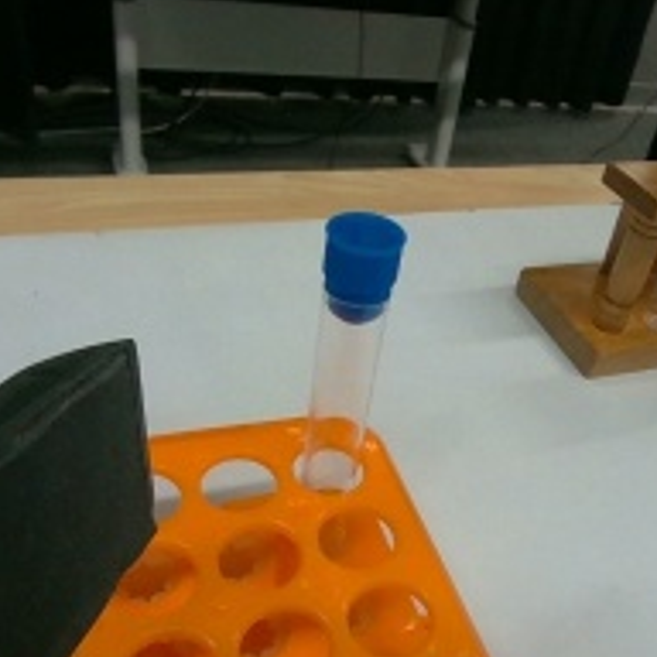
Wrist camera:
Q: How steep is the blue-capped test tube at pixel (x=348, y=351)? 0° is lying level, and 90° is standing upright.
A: 89°
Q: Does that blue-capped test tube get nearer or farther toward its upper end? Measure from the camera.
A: nearer
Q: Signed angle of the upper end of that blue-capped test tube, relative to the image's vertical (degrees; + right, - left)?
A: 9
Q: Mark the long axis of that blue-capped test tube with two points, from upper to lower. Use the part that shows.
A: (x=370, y=213) and (x=325, y=491)
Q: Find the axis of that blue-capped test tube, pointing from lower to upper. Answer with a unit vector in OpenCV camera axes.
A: x=0.11, y=-0.79, z=-0.60
